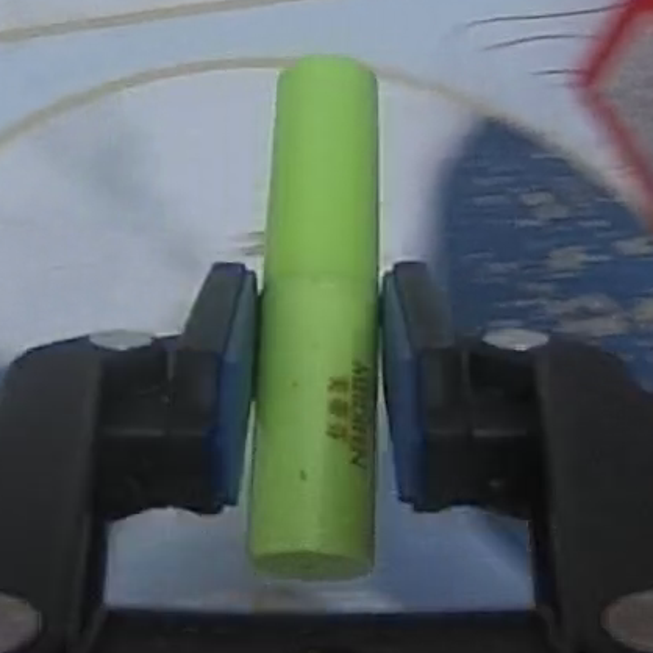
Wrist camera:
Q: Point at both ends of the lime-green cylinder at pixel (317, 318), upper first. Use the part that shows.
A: (327, 57) and (307, 578)
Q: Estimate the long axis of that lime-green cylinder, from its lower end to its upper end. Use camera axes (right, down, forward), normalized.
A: [0.03, -0.89, 0.45]
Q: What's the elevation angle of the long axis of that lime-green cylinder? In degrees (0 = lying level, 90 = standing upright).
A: 0°.
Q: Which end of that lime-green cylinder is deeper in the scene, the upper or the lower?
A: The upper end.
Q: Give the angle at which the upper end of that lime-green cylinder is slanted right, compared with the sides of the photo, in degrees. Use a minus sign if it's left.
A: 2
